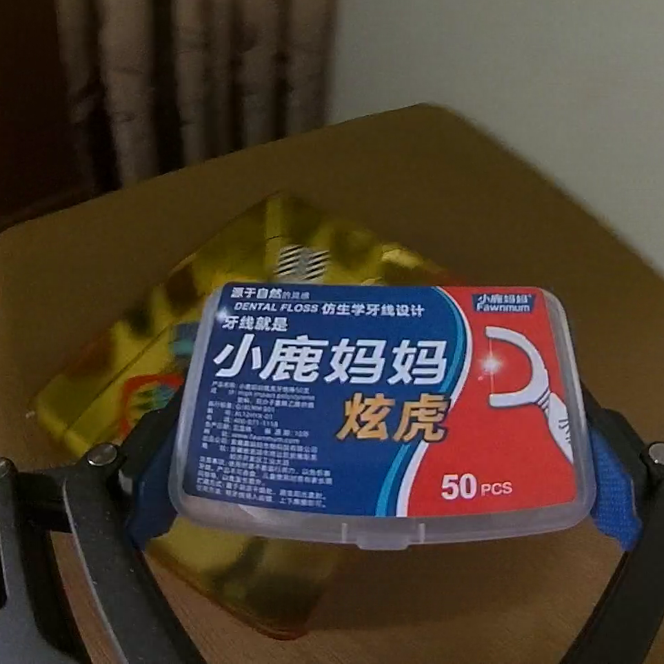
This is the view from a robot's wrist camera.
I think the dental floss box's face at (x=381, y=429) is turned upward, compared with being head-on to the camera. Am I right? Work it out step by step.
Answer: Normal (right, down, forward): [-0.08, -0.46, -0.88]
Result: Yes
